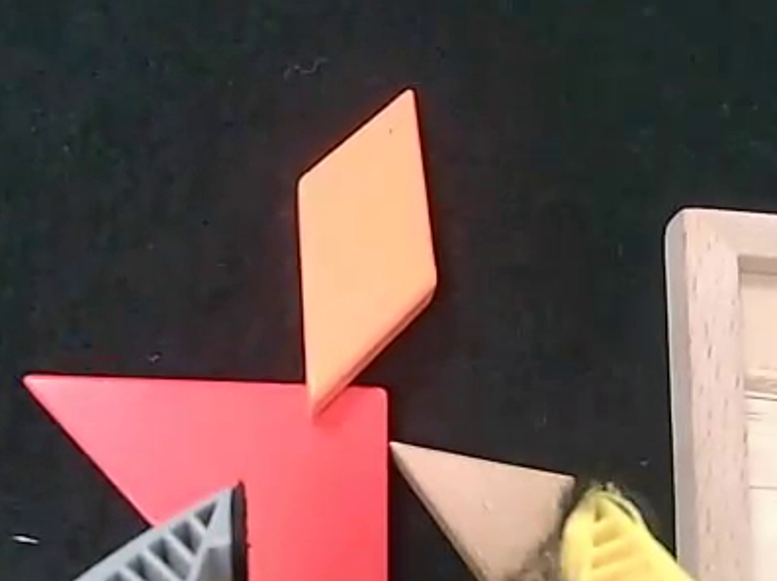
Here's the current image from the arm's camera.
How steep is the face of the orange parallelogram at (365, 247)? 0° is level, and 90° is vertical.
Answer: 5°.
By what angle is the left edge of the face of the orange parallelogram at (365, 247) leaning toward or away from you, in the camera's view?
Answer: 1° toward.
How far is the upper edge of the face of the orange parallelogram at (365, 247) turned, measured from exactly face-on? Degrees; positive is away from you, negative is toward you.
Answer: 29
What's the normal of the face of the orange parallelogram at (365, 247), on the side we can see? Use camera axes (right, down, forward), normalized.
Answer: [0.03, -0.44, -0.90]
